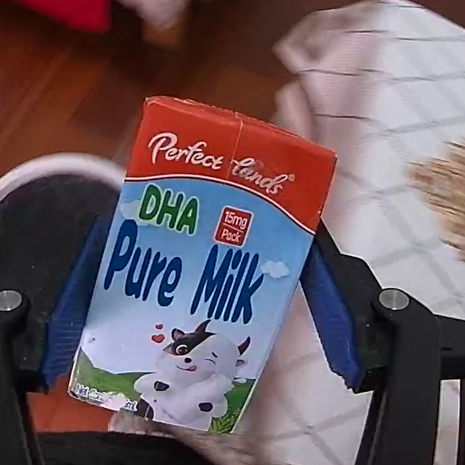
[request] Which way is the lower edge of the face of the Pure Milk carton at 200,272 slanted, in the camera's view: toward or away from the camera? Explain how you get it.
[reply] Normal (right, down, forward): (0.11, 0.13, -0.98)
Result: away
